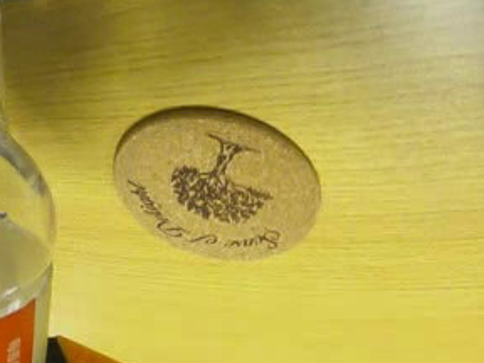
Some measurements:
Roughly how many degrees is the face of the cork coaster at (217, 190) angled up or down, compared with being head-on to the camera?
Down by 43°.
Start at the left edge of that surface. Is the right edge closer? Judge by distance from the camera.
Yes.
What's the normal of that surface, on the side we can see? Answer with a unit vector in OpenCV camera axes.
(-0.21, 0.65, -0.73)
